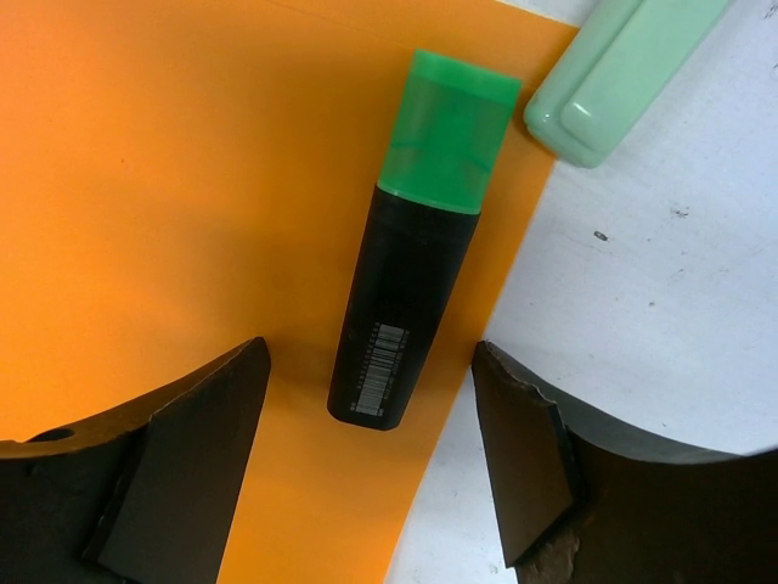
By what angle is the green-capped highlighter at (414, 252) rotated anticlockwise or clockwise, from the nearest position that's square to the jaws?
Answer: Clockwise by 17°
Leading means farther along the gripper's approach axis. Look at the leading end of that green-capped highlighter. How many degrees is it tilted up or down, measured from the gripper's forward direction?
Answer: Up by 63°
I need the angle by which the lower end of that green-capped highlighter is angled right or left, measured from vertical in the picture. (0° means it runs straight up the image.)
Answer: Left by 17°
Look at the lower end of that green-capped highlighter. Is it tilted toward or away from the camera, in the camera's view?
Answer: Away from the camera
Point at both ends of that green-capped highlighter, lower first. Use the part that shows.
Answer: (360, 426) and (472, 64)
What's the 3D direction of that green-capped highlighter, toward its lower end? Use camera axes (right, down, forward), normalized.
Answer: x=-0.27, y=0.89, z=0.37
